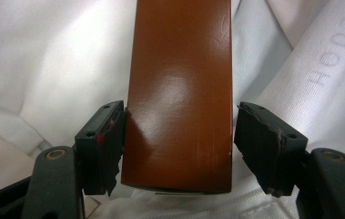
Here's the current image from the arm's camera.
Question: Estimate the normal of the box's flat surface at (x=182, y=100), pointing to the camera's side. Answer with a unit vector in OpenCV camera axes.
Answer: (-0.07, -0.16, -0.99)

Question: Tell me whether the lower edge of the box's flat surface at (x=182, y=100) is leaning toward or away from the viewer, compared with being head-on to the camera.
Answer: toward

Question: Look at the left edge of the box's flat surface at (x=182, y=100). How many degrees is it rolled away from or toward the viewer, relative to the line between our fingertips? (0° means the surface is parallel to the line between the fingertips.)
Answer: 7° away

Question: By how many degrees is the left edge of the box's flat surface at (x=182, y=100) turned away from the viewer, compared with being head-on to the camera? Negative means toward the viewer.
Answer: 1

